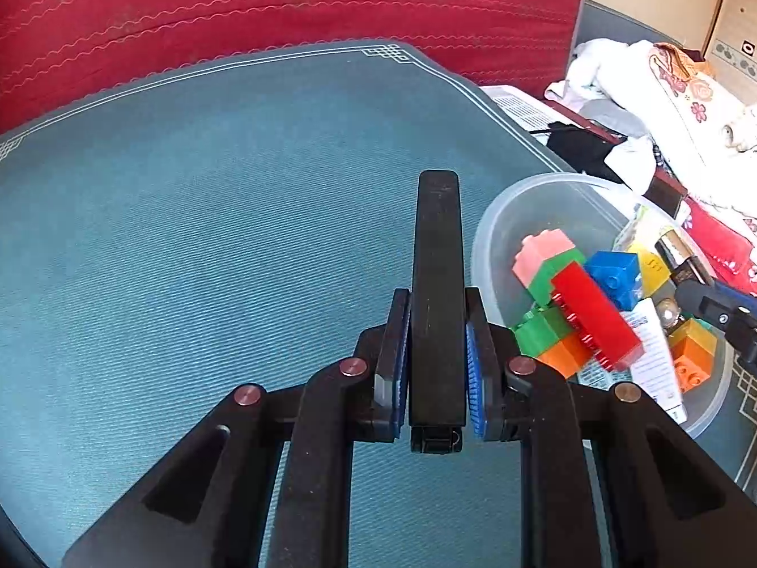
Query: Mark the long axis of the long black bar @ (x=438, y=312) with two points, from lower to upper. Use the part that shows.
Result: (x=437, y=452) and (x=438, y=170)
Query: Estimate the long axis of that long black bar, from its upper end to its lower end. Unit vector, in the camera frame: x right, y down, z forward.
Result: x=-0.10, y=0.87, z=-0.48
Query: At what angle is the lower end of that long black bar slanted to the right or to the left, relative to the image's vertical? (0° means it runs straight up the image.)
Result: 0 degrees
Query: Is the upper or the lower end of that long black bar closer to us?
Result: Lower
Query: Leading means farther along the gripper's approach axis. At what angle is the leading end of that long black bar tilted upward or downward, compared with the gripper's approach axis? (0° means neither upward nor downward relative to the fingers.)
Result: 33 degrees up
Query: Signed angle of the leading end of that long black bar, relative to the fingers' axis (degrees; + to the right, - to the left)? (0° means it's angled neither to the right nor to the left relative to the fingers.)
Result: 1
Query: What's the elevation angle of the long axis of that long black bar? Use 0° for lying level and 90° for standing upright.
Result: 5 degrees
